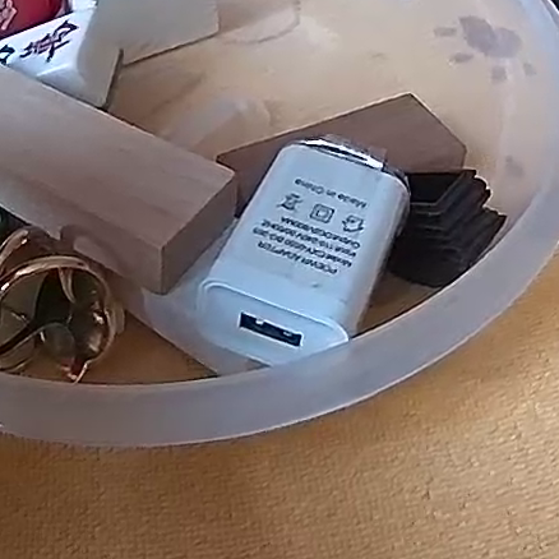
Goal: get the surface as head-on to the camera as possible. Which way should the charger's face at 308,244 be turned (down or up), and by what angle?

turn it 38° down

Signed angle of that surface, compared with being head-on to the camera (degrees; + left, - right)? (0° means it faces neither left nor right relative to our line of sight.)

-9

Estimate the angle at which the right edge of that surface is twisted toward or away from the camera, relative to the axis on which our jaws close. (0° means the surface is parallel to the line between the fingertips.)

6° away

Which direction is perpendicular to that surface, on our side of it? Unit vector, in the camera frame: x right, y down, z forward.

x=0.10, y=-0.57, z=-0.81

